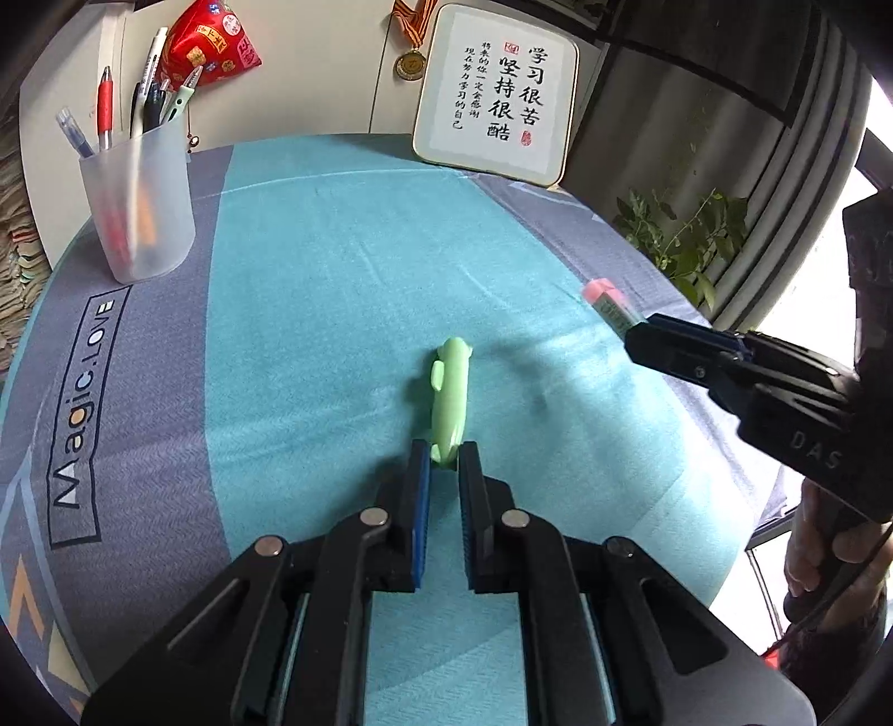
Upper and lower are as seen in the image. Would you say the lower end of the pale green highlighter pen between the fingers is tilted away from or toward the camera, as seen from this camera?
toward the camera

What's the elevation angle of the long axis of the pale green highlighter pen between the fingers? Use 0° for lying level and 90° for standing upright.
4°

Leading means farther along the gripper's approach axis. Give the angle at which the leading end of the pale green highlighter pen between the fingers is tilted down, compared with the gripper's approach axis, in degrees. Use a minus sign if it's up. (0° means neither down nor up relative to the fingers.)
-38

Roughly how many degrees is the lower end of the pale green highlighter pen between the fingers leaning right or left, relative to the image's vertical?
left by 4°

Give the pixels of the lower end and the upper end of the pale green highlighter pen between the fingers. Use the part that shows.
(x=444, y=467) and (x=453, y=336)

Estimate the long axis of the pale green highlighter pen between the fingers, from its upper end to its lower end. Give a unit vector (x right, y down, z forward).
x=-0.06, y=0.80, z=-0.60

